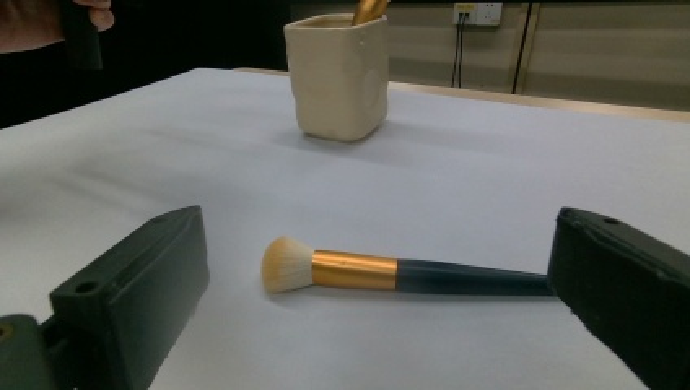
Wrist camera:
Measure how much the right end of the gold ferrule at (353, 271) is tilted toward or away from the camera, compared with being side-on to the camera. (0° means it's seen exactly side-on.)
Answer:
4 deg toward
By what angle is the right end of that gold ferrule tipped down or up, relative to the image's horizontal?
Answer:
4 deg down
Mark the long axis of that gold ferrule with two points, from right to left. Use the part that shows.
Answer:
(396, 274) and (311, 268)
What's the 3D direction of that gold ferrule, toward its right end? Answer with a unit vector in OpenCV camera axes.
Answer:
[0.99, 0.05, -0.10]
